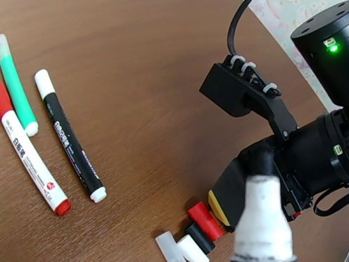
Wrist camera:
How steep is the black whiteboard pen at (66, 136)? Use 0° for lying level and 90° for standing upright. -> 0°
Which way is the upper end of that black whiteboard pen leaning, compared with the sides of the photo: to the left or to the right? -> Left
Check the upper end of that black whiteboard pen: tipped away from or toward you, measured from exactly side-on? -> Away
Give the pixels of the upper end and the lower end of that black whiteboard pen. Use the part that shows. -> (39, 71) and (101, 200)
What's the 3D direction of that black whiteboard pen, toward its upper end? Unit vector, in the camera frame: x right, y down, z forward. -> (-0.54, -0.81, 0.22)
